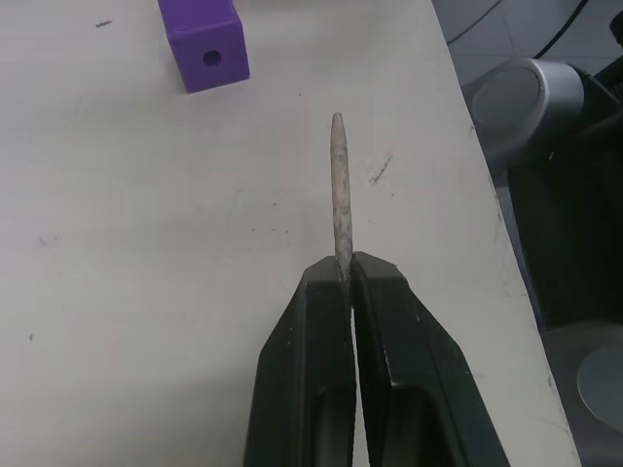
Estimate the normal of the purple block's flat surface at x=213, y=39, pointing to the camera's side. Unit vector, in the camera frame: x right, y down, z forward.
x=0.33, y=0.86, z=-0.38
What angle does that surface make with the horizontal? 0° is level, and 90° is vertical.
90°.
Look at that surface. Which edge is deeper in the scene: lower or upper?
The lower edge.
